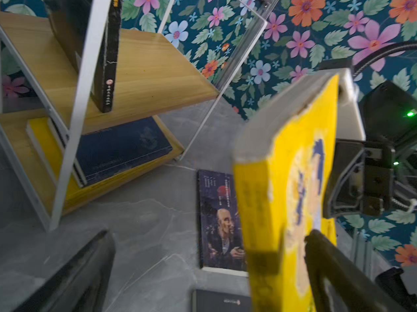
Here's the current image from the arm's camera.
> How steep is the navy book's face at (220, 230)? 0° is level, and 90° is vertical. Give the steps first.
Normal (right, down, forward): (0.44, -0.63, -0.64)
Up: (0.49, -0.62, -0.61)
Result: 3°.
